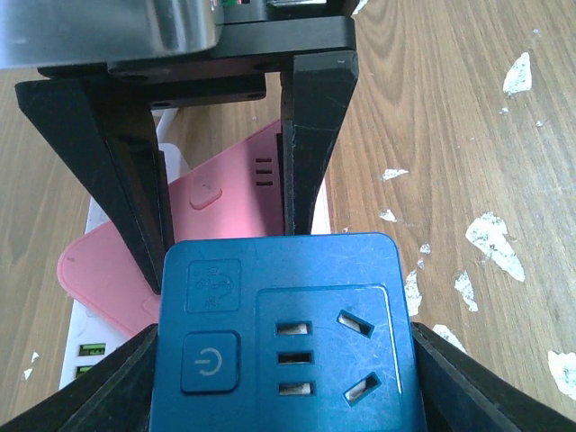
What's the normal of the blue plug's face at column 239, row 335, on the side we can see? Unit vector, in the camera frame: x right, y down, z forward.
x=-0.01, y=-0.40, z=-0.92
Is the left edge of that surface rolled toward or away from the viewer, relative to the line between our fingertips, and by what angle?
0°
